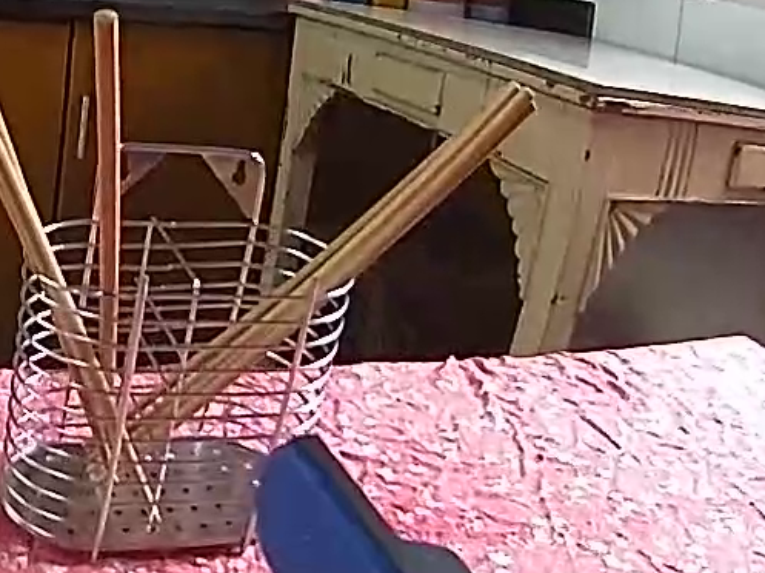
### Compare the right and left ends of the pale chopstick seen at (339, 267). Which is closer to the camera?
The right end

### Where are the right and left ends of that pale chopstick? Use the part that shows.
(526, 90) and (139, 431)

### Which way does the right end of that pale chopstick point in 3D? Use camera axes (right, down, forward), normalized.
[0.77, -0.63, -0.11]

